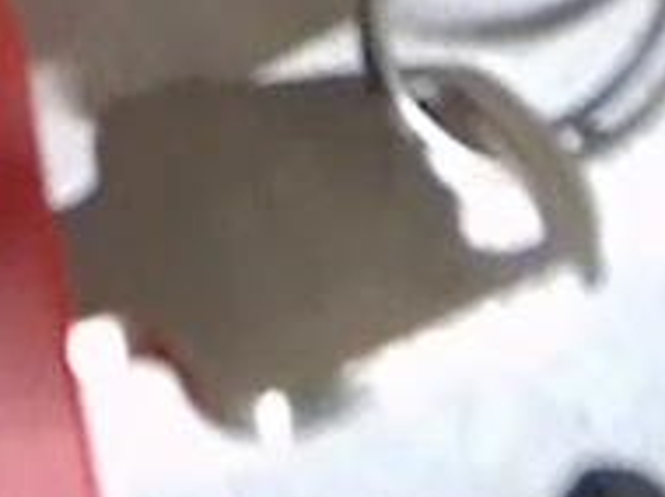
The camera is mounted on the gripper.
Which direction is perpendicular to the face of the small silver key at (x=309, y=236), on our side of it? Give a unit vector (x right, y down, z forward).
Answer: x=0.36, y=0.49, z=-0.79
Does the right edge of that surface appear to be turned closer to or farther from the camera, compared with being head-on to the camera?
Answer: farther from the camera
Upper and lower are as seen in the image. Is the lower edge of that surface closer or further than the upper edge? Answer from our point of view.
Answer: further
